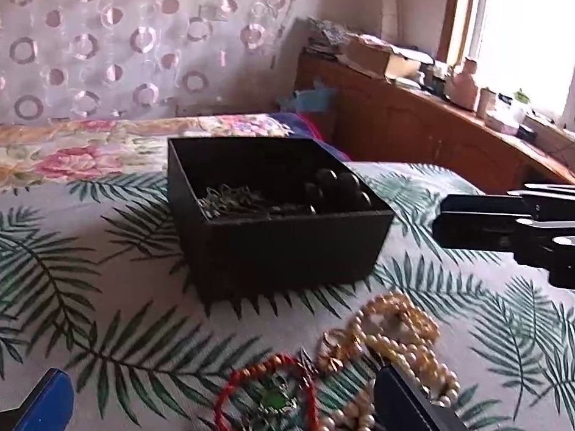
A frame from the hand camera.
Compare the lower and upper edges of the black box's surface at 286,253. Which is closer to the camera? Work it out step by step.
Normal (right, down, forward): x=0.40, y=0.54, z=-0.74
Result: The upper edge.
